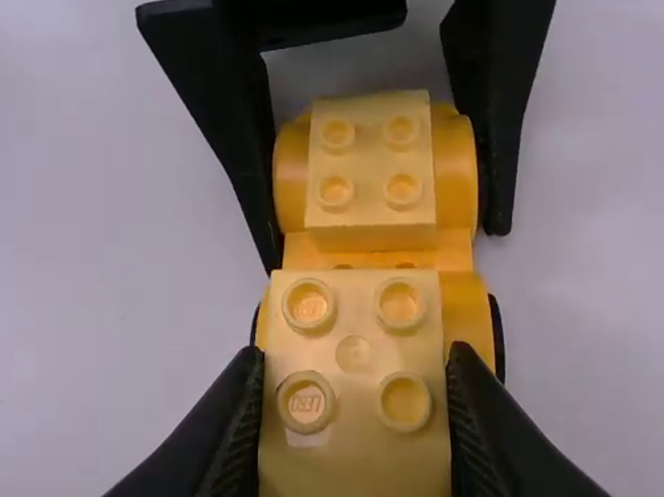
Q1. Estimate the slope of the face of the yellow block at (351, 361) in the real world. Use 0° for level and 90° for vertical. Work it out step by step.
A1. Normal (right, down, forward): x=-0.09, y=-0.37, z=-0.92
Up: x=-0.13, y=-0.32, z=-0.94
Result: 4°.

